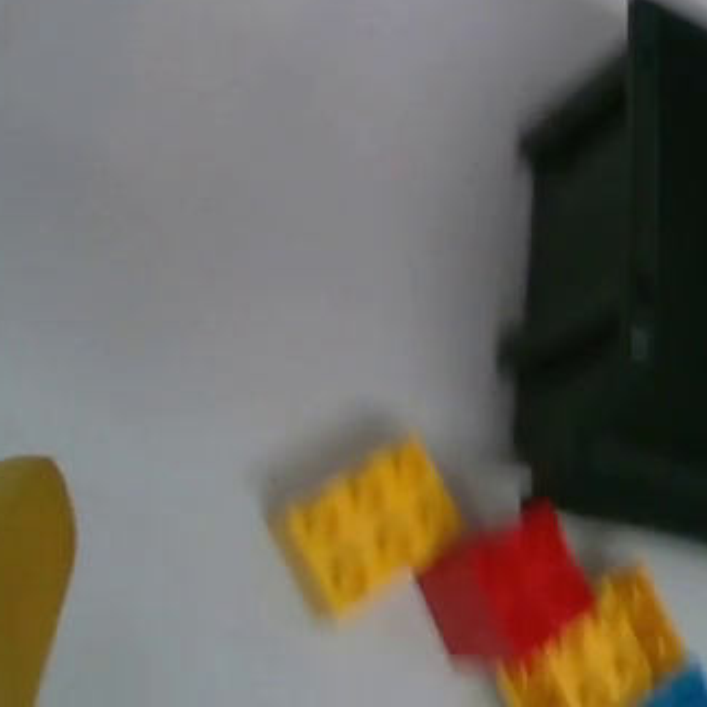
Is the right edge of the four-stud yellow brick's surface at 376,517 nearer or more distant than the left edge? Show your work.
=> Normal (right, down, forward): (0.35, -0.27, -0.90)
Result: More distant
